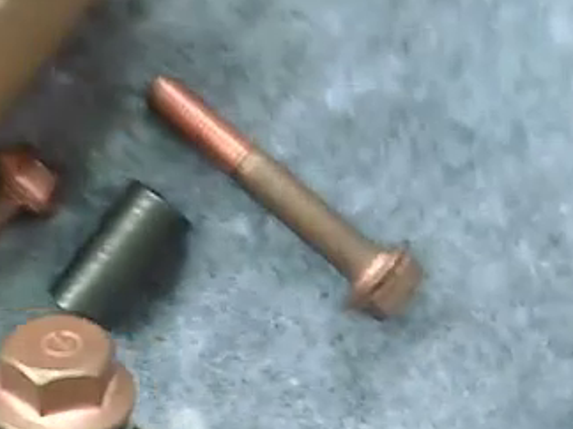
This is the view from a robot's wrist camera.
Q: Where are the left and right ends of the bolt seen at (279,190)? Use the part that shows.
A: (153,82) and (410,301)
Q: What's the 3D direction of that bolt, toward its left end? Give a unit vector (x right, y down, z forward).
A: x=-0.75, y=-0.66, z=0.01
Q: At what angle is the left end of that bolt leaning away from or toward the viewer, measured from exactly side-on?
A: 2 degrees away from the viewer
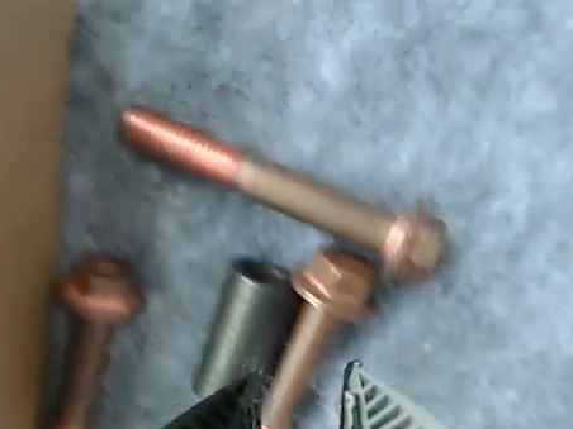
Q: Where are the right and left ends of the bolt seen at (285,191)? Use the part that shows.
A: (440,257) and (121,120)
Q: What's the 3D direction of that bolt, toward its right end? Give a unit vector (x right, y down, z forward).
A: x=0.91, y=0.39, z=-0.17
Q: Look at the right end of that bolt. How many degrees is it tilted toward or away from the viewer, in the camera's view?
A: 11 degrees toward the viewer
